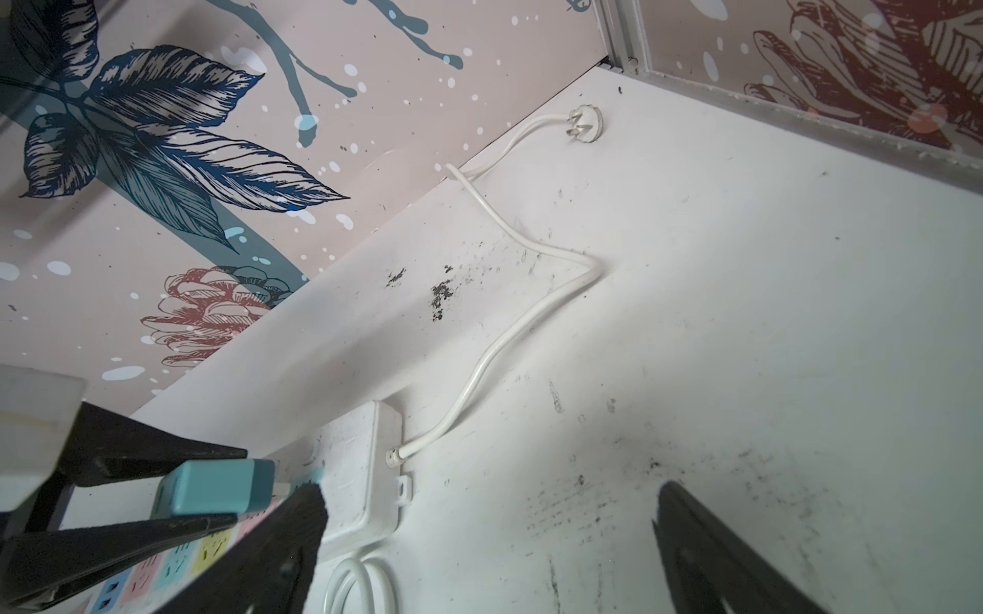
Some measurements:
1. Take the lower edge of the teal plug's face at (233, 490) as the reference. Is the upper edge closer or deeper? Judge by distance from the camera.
Deeper
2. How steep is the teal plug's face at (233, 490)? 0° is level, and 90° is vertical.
85 deg
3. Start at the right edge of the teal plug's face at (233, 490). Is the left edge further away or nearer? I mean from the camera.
Nearer
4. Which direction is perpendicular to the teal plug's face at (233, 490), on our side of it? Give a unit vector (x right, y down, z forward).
x=0.82, y=-0.44, z=-0.37
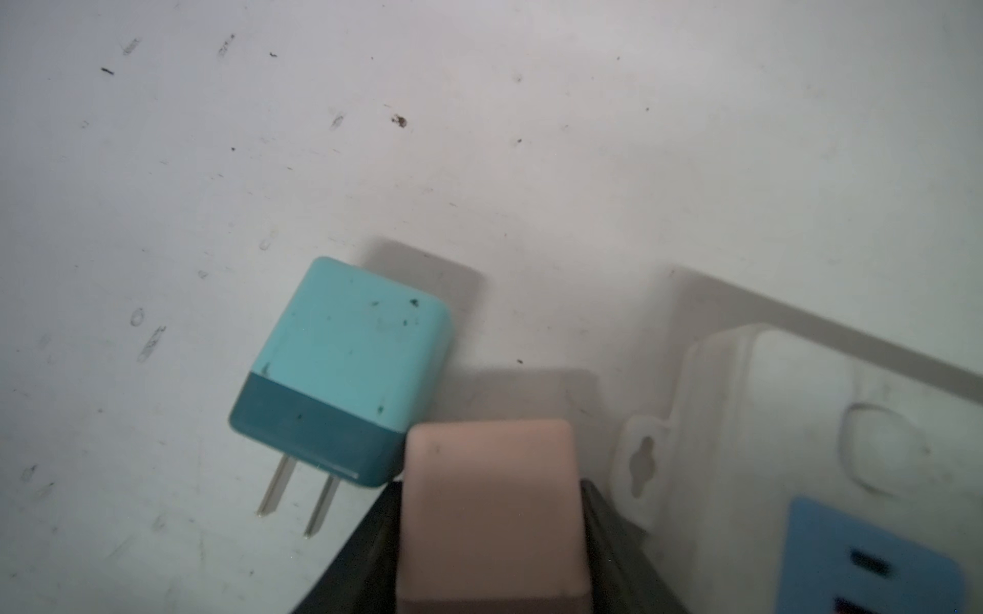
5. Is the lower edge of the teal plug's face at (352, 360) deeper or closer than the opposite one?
Closer
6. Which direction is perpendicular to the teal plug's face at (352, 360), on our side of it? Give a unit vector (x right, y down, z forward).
x=-0.02, y=-0.30, z=-0.95
